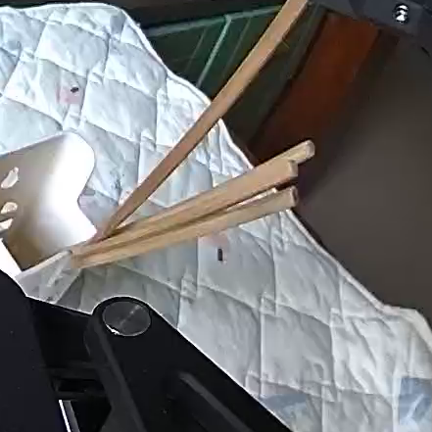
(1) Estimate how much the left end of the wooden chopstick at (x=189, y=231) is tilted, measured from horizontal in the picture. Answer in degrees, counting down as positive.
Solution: 17
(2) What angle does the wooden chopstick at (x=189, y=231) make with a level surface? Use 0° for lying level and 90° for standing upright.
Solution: 60 degrees
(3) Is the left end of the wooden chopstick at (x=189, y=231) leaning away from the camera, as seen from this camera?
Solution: Yes
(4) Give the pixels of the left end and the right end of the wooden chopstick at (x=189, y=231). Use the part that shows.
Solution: (x=79, y=261) and (x=296, y=194)
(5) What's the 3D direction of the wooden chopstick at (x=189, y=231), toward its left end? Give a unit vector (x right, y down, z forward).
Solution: x=-0.80, y=0.22, z=0.55
